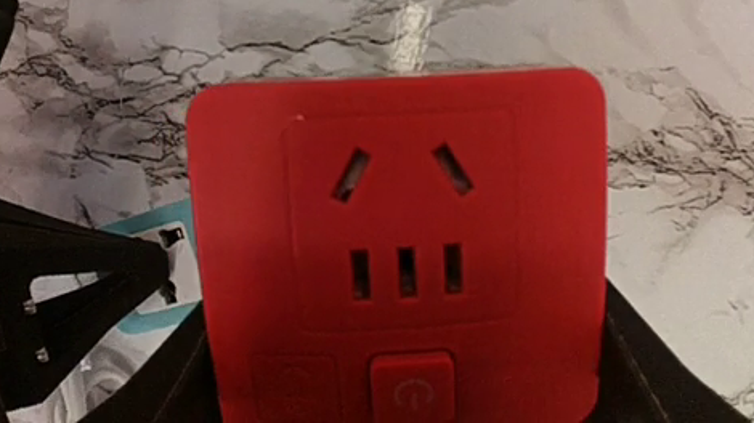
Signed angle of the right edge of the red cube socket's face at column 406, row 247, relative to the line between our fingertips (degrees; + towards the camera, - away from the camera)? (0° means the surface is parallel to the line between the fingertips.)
-2
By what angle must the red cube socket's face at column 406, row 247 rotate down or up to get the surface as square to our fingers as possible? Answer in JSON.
{"turn": "down", "degrees": 30}
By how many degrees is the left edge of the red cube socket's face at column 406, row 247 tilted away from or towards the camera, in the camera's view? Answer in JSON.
{"direction": "towards", "degrees": 4}
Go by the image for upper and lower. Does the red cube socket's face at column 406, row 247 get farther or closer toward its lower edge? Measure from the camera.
Farther
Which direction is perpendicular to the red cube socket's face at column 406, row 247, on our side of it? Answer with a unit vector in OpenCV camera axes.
(0.02, 0.24, -0.97)
